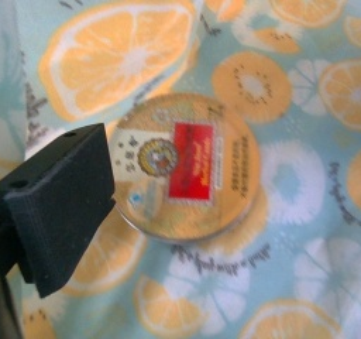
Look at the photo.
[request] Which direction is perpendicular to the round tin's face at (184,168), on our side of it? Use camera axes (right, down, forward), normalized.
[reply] x=0.01, y=-0.34, z=-0.94
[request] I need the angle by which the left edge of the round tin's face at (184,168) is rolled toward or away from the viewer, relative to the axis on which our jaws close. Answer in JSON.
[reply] {"direction": "toward", "degrees": 7}
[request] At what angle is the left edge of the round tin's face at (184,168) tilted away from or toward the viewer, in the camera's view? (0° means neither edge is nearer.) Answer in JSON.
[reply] {"direction": "toward", "degrees": 1}
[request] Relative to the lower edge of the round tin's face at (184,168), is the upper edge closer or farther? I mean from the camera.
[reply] farther
